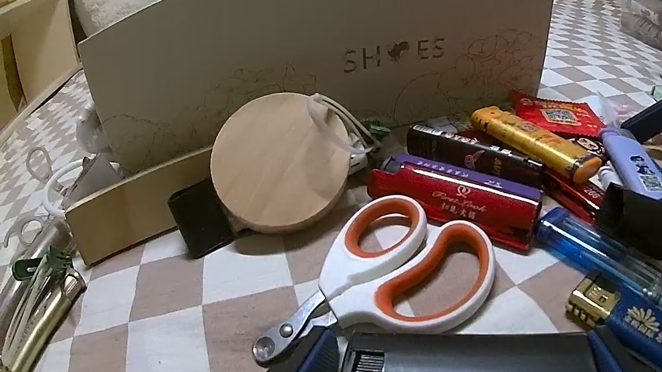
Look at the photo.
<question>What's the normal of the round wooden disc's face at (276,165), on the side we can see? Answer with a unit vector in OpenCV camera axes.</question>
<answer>[0.04, -0.33, -0.94]</answer>
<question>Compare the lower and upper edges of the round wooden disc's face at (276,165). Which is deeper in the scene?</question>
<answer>upper</answer>
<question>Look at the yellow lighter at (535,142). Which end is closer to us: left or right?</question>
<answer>right</answer>
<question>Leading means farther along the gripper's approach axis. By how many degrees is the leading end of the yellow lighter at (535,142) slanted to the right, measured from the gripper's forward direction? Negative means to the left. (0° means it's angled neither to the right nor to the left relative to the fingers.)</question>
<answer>-42</answer>
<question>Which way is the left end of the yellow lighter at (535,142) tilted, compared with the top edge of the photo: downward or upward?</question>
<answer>up</answer>
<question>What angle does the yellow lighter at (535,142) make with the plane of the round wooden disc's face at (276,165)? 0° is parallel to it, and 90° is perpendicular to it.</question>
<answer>39°</answer>
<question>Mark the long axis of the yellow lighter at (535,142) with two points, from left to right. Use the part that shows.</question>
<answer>(473,110) and (595,177)</answer>
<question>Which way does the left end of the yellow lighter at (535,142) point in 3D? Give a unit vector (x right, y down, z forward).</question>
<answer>[-0.38, -0.45, 0.81]</answer>
